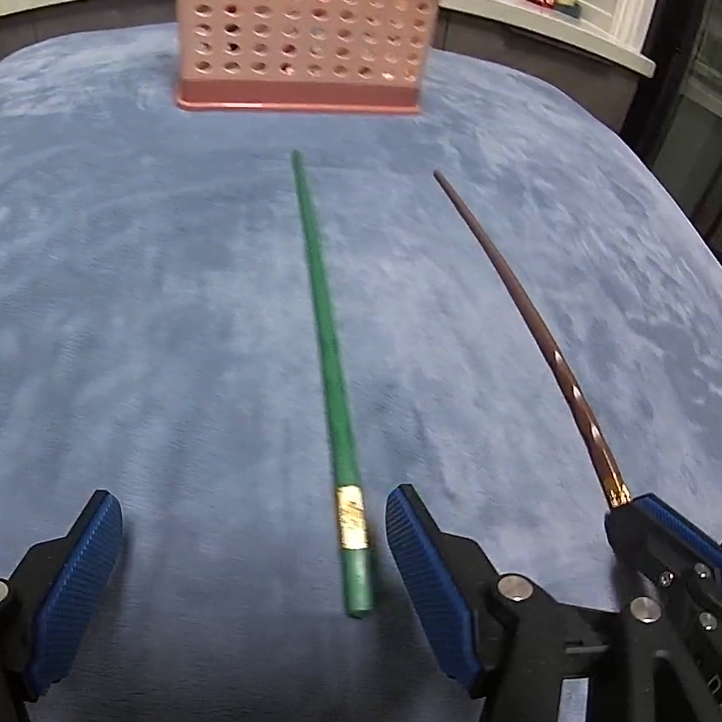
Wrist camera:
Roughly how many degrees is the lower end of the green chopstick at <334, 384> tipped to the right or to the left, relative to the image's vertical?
8 deg to the right
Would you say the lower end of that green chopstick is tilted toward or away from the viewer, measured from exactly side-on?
toward the viewer
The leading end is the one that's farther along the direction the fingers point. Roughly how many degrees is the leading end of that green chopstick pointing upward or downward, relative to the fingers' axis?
38 deg upward
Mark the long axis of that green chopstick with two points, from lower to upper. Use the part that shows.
<358, 618> and <296, 151>
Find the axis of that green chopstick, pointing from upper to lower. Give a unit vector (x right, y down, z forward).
x=0.15, y=0.79, z=-0.59
